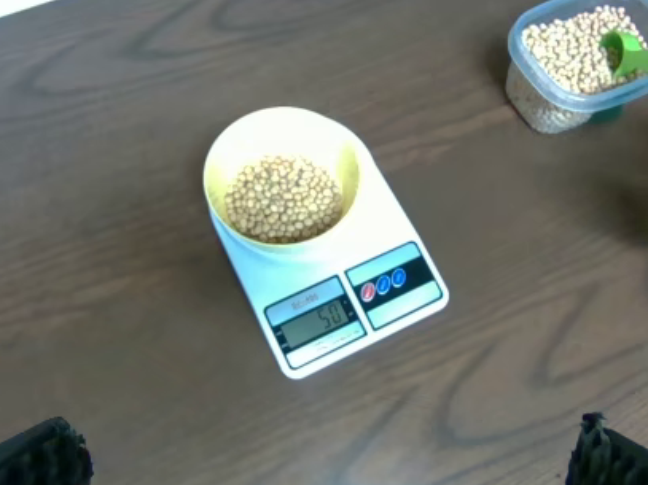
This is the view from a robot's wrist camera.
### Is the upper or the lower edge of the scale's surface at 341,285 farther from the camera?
the upper edge

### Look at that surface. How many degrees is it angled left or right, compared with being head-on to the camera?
7 deg right

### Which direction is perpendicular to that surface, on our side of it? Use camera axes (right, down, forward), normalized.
x=0.09, y=-0.32, z=-0.94

